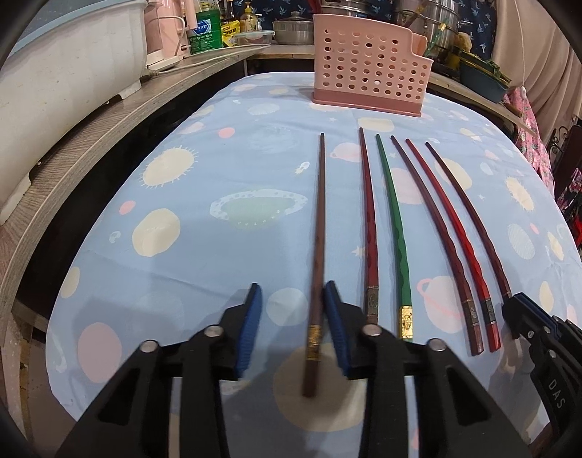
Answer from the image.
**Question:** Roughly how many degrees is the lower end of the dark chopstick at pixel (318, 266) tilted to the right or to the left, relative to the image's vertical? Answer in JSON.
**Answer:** {"direction": "left", "degrees": 3}

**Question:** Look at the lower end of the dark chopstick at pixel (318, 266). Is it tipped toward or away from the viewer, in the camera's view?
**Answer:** Toward.

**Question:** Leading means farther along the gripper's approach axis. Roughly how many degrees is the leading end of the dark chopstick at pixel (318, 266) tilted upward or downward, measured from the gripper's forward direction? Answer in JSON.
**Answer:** {"direction": "up", "degrees": 38}

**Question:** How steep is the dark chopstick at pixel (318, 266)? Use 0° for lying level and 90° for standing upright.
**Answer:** 0°.

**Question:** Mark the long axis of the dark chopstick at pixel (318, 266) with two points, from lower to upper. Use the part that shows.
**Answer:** (308, 397) and (321, 133)

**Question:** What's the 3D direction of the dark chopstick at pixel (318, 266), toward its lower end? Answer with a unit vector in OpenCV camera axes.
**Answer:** x=-0.11, y=0.80, z=-0.60

